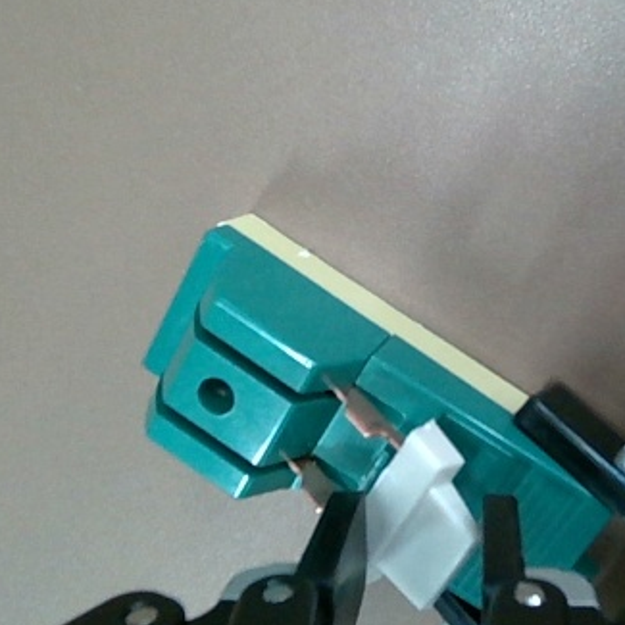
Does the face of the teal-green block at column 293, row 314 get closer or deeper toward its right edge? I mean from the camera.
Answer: Deeper.
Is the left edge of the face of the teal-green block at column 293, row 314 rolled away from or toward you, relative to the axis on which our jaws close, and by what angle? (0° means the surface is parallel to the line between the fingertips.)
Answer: Toward me by 30°.
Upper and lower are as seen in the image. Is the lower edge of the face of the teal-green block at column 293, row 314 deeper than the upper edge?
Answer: No.
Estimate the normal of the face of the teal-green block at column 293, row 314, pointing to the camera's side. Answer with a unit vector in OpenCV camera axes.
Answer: (0.39, -0.74, -0.55)
